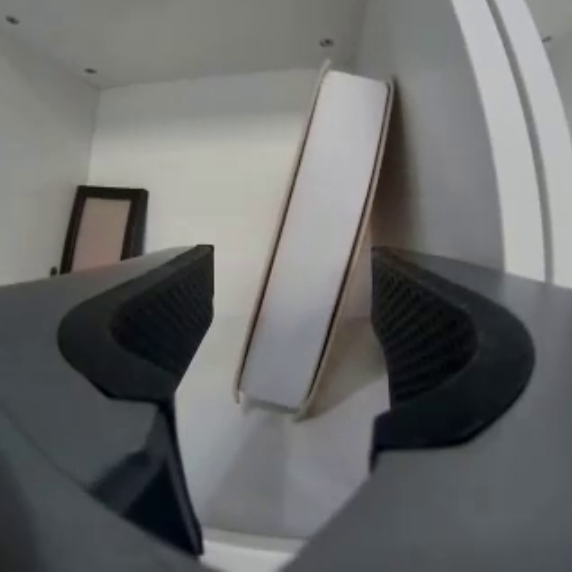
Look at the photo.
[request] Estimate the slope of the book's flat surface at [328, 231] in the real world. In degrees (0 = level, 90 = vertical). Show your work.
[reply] Normal (right, down, forward): [-0.11, 0.31, -0.95]
Up: [0.04, 0.96, 0.28]
Result: 89 degrees.
